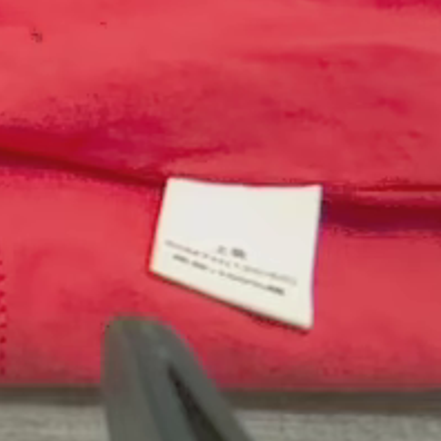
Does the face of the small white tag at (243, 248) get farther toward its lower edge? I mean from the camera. no
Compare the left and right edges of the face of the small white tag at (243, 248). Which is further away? right
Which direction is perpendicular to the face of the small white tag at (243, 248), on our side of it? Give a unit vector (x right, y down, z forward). x=0.31, y=-0.67, z=-0.67
